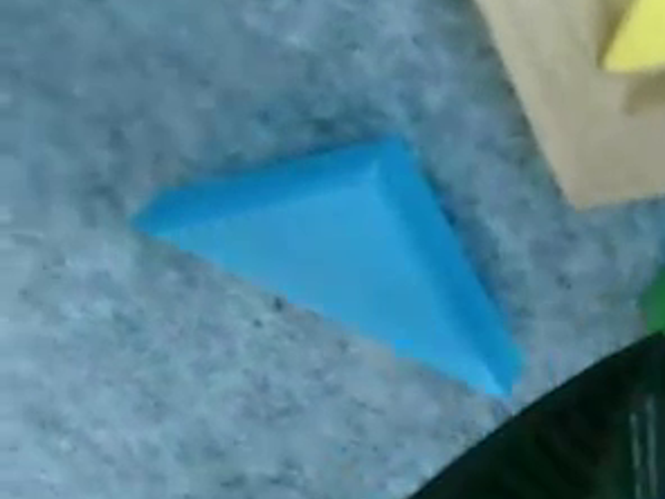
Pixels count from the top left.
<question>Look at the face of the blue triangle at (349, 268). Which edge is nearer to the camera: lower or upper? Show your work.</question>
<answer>Normal (right, down, forward): (-0.42, 0.59, -0.69)
Result: The upper edge.</answer>
